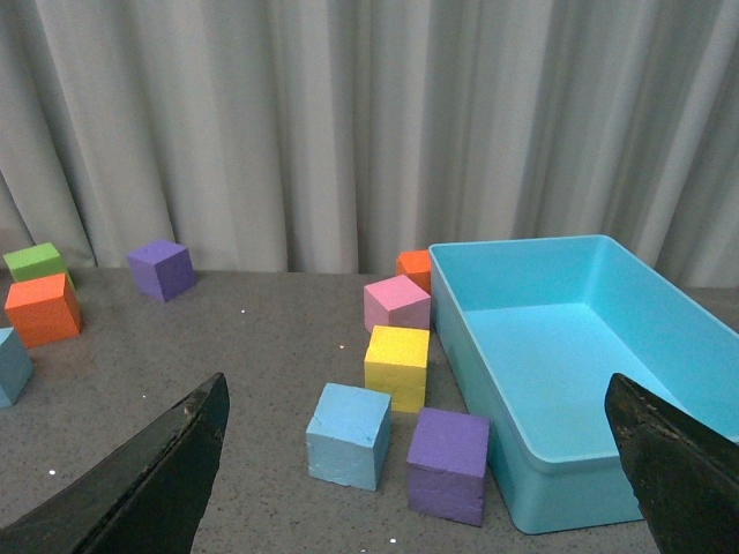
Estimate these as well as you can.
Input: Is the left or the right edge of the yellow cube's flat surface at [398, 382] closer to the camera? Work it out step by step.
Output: Normal (right, down, forward): [-0.20, 0.51, -0.84]
Result: The right edge.
